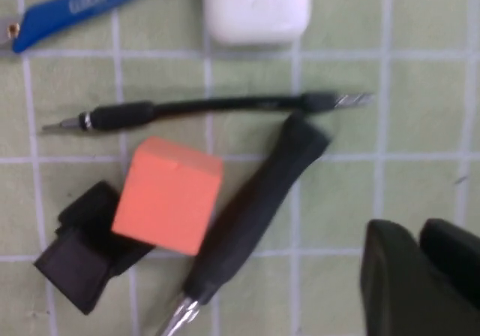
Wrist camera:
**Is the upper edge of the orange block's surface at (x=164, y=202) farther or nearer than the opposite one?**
nearer

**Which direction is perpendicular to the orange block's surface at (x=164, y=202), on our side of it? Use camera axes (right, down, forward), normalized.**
[0.08, 0.19, -0.98]

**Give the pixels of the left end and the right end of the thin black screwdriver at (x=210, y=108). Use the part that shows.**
(x=41, y=121) and (x=372, y=95)

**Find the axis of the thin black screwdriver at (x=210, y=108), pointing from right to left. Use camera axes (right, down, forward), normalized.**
[-0.99, 0.09, -0.08]

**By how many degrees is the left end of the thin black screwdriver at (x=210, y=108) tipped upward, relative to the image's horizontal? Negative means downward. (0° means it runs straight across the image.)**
-4

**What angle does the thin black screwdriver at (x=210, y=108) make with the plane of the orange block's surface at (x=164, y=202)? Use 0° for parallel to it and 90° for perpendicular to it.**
1 deg

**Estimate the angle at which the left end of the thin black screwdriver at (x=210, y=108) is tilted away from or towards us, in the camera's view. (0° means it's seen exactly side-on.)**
towards by 2 deg

